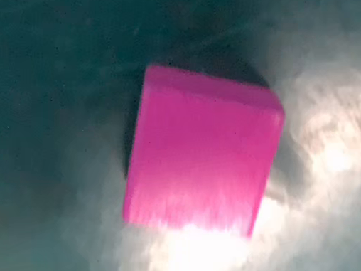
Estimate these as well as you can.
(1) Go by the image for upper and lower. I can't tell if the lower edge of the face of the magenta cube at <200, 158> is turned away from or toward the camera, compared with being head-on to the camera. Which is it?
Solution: away
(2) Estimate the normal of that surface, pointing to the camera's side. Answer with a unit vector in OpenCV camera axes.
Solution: (-0.01, 0.37, -0.93)
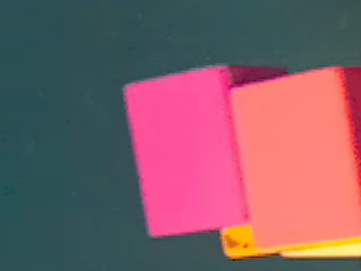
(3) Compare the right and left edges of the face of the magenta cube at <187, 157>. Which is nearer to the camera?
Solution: right
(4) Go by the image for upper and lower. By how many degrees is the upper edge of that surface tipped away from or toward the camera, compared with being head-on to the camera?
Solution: toward by 6°
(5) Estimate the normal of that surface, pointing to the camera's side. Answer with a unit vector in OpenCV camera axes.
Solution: (-0.83, 0.04, -0.55)
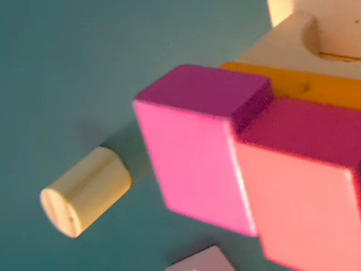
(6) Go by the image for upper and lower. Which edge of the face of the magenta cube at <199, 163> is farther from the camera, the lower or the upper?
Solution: lower
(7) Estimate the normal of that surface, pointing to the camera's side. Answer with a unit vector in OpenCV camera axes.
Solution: (-0.69, 0.54, -0.49)
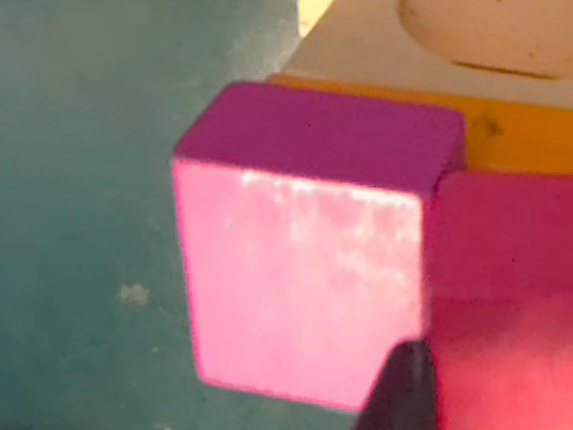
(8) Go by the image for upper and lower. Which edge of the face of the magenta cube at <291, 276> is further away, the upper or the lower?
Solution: lower
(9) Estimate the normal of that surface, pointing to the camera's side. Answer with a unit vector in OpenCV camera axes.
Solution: (-0.39, 0.57, -0.72)
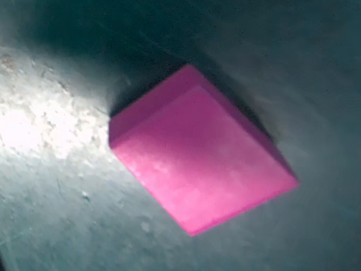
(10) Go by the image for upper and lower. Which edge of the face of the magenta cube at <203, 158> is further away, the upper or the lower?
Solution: lower
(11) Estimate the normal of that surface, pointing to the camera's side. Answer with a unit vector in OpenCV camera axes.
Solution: (0.09, 0.49, -0.86)
